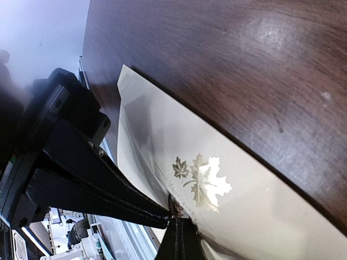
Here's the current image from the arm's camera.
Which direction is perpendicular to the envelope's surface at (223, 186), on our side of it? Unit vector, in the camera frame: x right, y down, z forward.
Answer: [-0.82, 0.07, -0.57]
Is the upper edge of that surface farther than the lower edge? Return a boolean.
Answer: False
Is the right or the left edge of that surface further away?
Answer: Left
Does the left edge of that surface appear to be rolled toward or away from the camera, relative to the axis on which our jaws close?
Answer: Away
